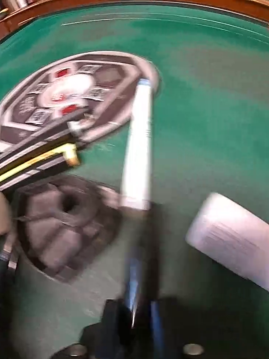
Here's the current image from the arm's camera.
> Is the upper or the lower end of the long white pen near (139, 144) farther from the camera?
upper
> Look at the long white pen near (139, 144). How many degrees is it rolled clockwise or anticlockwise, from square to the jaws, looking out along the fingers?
clockwise by 5°
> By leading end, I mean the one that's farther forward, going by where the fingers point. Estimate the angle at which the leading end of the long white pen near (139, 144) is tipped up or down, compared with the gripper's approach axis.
up by 61°
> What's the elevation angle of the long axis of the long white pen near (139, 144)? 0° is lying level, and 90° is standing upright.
0°
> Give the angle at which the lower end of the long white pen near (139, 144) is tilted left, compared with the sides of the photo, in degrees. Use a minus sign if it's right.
5
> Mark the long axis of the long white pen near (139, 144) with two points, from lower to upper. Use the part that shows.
(134, 210) and (144, 78)
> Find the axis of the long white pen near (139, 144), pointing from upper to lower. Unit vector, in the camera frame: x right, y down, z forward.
(-0.07, 0.85, -0.52)
